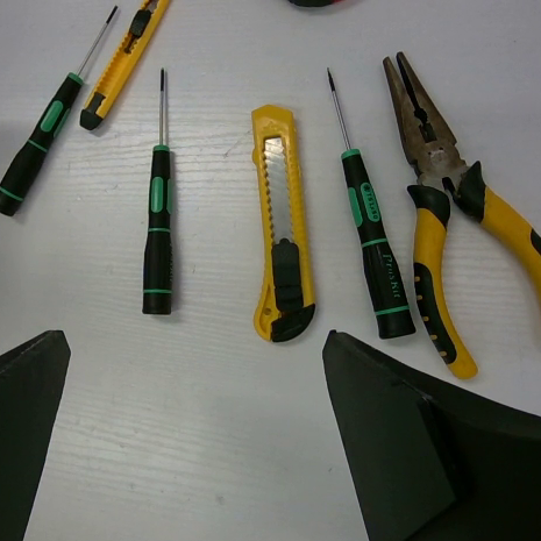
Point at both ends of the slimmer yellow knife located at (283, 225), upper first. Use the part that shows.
(274, 105) and (291, 341)
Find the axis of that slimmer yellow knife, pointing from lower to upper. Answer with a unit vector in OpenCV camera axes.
(-0.07, -0.99, 0.09)
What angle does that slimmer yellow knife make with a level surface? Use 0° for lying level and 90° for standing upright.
2 deg
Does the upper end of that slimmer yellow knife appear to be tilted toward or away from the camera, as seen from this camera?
away
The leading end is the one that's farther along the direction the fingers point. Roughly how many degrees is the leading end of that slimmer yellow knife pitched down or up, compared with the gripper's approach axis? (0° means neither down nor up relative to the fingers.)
up by 36 deg
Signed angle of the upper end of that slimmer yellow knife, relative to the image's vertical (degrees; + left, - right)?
4
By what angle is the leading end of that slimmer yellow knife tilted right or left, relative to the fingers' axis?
left by 3 deg
